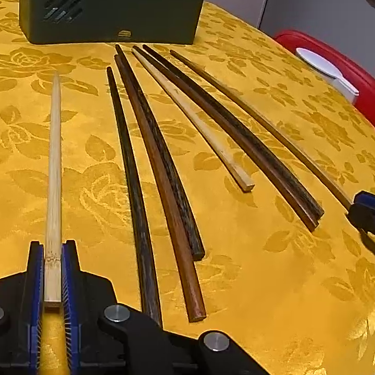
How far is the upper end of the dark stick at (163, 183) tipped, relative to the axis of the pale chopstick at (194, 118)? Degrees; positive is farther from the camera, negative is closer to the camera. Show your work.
Ends: upper (116, 49); lower (197, 321)
Axis, lower to upper (right, down, forward): x=-0.27, y=-0.73, z=0.63
Other ends: upper (132, 50); lower (250, 191)
Other axis, lower to upper: x=-0.45, y=-0.72, z=0.53
Result: 6

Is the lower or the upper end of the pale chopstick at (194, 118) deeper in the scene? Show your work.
Ends: upper (132, 50); lower (250, 191)
Axis, lower to upper (right, down, forward): x=-0.45, y=-0.72, z=0.53
Result: Upper

